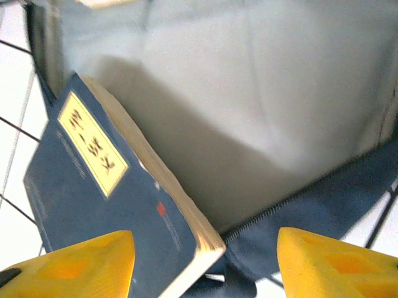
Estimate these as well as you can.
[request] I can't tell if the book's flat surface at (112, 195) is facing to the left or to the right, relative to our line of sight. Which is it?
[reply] left
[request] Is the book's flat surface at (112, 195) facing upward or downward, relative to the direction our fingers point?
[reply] up
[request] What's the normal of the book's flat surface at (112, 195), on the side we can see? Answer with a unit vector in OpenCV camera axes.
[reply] x=-0.53, y=-0.04, z=-0.85
